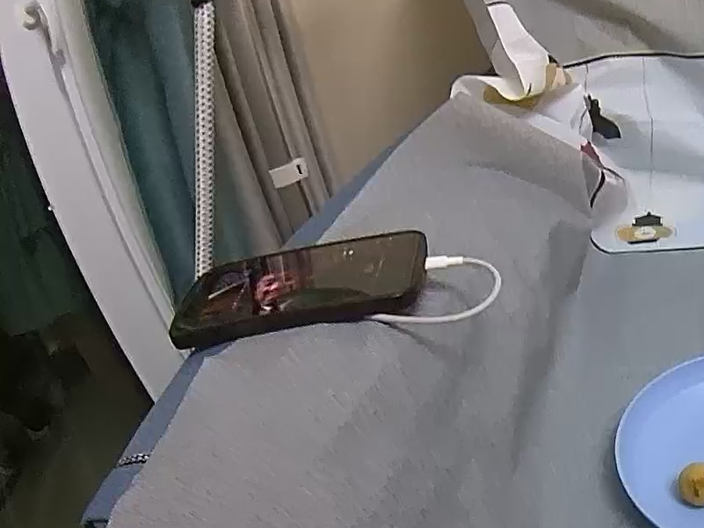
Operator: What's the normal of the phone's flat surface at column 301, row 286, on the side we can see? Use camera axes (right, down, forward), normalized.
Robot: [-0.22, -0.85, -0.48]
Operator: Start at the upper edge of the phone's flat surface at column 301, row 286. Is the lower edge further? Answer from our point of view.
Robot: No.
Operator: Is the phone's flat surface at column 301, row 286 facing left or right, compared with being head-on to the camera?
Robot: Left.
